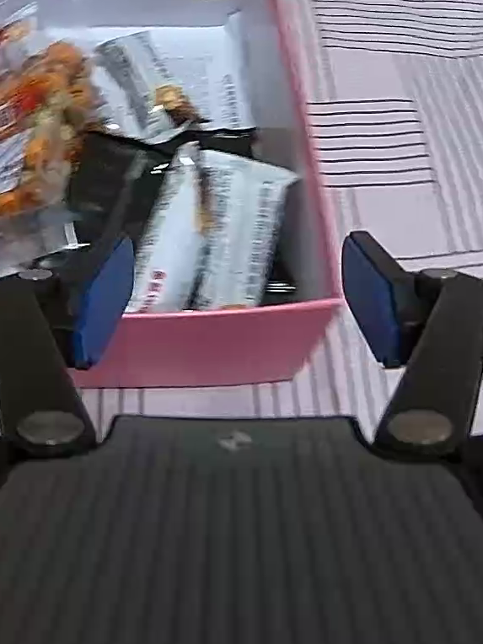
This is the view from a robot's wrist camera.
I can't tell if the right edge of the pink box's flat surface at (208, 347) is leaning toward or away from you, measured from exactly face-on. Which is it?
Away
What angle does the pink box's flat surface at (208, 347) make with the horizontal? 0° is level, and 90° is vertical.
90 degrees
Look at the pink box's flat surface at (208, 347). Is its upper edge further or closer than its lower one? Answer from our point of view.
Closer
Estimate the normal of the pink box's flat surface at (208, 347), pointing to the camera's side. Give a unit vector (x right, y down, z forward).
[0.11, 0.93, -0.35]
